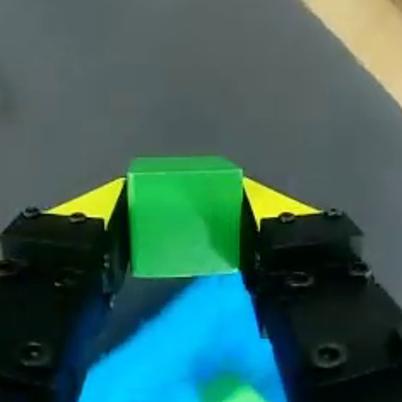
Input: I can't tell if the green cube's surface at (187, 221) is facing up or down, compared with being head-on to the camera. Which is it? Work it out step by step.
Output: Normal (right, down, forward): [0.09, 0.18, -0.98]
Result: down
